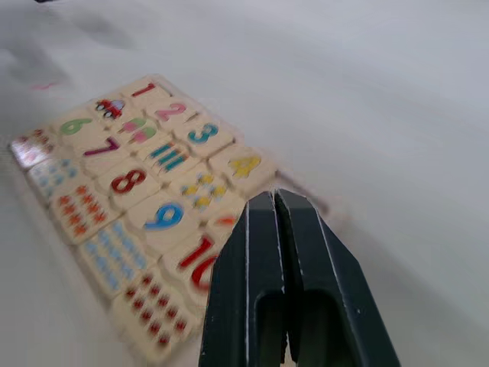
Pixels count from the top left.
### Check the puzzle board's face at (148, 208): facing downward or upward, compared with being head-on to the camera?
Upward

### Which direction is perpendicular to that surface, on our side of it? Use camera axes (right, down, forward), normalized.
(-0.03, -0.63, -0.78)

